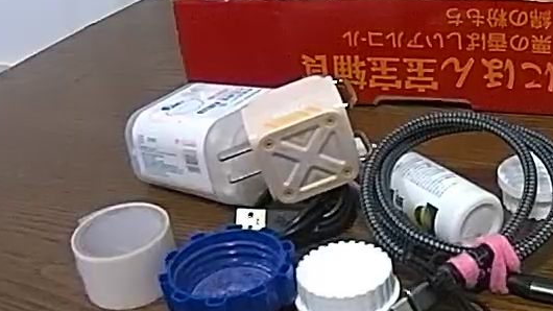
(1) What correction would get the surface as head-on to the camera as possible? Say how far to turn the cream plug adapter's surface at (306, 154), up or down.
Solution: Turn it up by 32°
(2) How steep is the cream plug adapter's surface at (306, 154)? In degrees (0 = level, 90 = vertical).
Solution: 83°
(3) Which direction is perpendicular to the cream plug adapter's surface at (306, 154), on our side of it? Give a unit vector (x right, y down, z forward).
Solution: [0.16, 0.52, -0.84]
